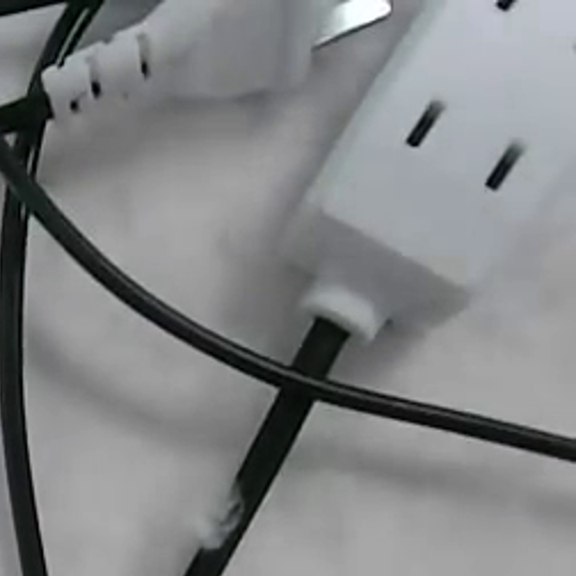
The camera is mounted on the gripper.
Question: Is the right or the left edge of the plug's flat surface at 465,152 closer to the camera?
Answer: the left edge

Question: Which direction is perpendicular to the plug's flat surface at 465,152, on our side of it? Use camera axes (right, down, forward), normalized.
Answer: x=0.13, y=-0.06, z=-0.99

